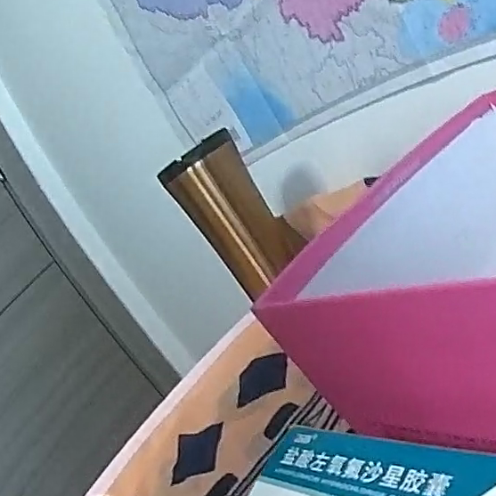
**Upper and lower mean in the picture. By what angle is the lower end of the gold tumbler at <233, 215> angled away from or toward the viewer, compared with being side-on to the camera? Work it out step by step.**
Ends: lower <282, 277>; upper <184, 153>
Axis, upper to lower (right, down, forward): x=0.62, y=0.74, z=0.26
Result: away by 12 deg

